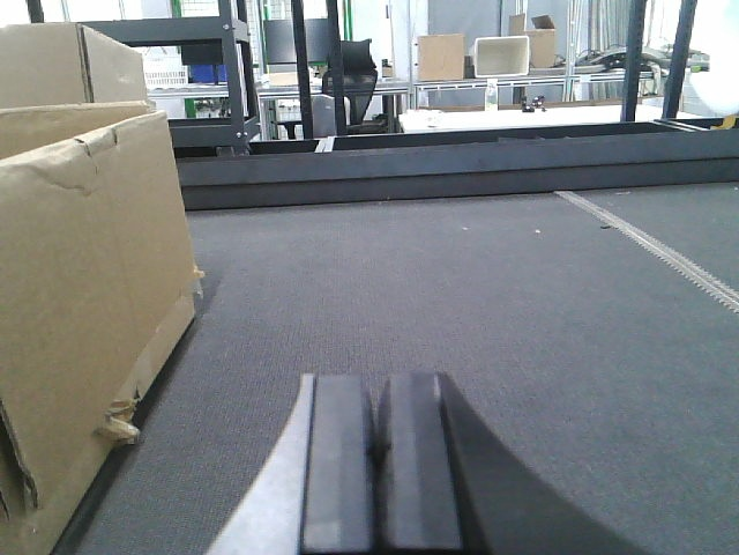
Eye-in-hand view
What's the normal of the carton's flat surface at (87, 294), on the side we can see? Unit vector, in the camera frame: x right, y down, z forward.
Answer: [1.00, -0.05, 0.02]
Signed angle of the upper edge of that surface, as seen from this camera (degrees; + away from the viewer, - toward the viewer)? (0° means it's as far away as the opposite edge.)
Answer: 5
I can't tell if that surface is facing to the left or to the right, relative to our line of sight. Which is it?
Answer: Right
